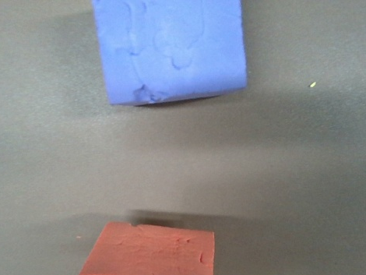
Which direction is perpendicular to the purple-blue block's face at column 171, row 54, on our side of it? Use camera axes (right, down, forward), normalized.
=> x=0.05, y=0.09, z=-0.99
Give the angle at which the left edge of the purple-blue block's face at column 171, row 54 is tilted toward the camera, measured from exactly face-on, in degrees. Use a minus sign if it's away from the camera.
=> 1
